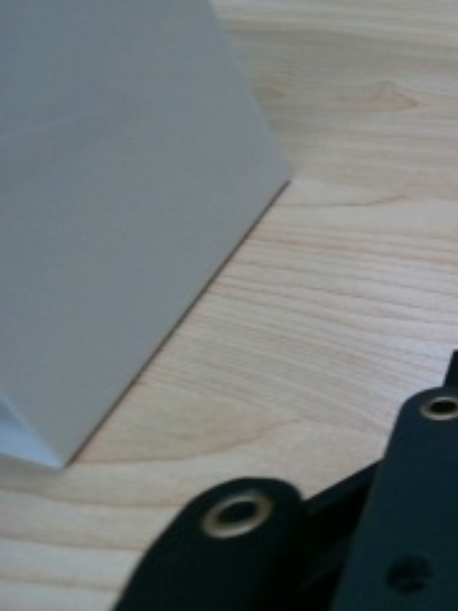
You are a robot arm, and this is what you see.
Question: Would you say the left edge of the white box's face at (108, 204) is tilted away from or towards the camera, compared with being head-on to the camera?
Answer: Towards.

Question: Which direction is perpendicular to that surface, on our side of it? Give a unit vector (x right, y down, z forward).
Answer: (0.77, 0.16, -0.62)

